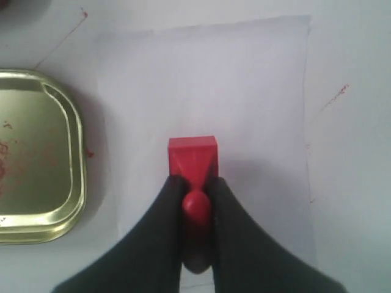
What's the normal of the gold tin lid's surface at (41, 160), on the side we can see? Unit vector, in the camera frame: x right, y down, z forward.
x=0.11, y=0.21, z=-0.97
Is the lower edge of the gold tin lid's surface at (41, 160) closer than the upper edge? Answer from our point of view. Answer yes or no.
No
